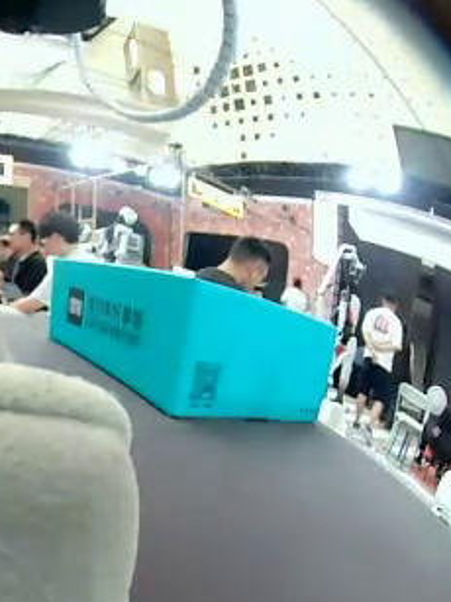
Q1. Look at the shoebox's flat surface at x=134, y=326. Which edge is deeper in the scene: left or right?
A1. The left edge

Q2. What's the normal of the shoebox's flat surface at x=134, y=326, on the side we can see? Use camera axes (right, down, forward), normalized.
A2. (-0.68, -0.15, -0.72)

